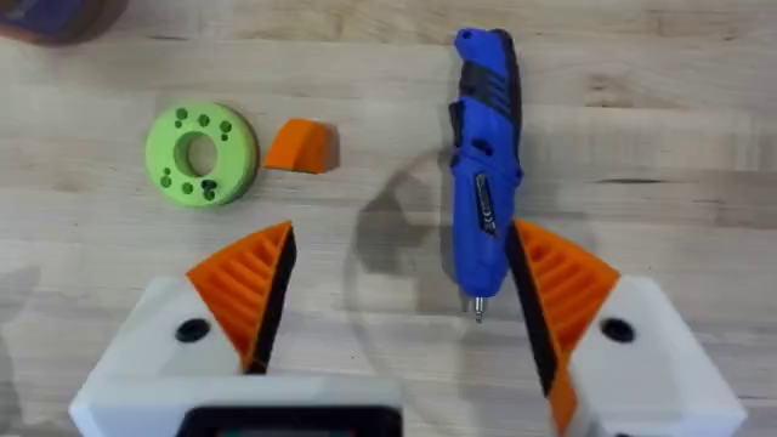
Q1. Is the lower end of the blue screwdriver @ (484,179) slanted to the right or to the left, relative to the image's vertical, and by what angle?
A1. 2 degrees to the left.

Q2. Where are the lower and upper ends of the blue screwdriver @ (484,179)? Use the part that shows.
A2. (479,322) and (490,28)

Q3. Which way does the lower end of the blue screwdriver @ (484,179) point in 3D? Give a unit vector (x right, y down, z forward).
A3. [-0.04, 1.00, 0.02]

